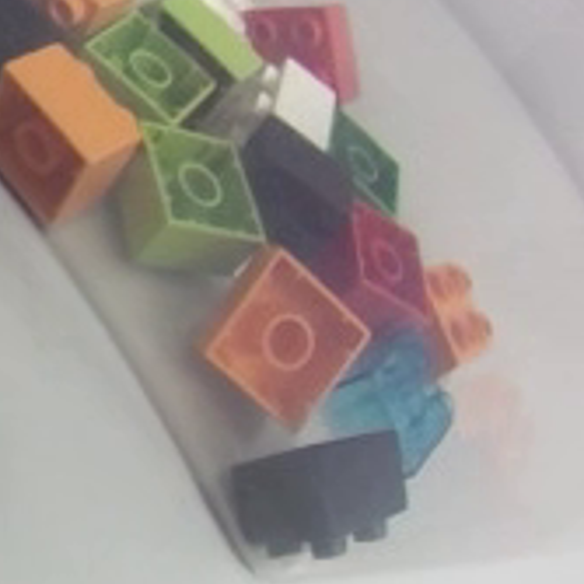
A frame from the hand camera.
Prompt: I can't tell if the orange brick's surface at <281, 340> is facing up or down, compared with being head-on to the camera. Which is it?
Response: down

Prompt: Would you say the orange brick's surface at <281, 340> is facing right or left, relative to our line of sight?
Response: left

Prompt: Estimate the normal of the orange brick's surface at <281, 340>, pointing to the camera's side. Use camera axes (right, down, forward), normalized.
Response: [-0.57, 0.40, -0.72]

